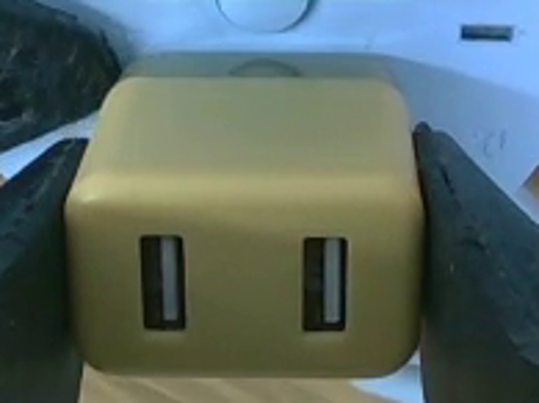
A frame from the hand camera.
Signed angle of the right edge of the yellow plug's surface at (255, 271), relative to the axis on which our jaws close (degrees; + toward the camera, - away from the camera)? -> 0
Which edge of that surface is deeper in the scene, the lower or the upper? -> Lower
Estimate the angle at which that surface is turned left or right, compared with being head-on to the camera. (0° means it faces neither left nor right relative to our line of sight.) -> Left by 2°
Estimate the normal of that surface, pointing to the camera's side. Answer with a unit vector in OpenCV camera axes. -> [-0.02, 0.45, -0.89]
